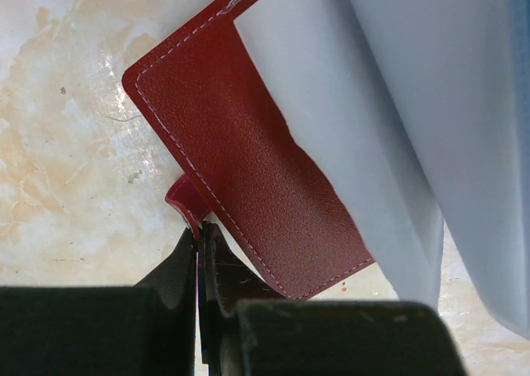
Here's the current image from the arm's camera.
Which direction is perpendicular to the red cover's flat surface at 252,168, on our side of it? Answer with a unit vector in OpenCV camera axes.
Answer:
x=0.07, y=0.46, z=-0.88
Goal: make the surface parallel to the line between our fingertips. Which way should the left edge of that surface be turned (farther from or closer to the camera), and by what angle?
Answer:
Turn it 5° closer to the camera
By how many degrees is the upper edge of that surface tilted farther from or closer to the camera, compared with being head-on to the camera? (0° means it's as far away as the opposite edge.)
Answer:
24° closer to the camera
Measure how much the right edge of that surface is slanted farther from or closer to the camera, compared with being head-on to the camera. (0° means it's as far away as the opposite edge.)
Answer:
3° farther from the camera
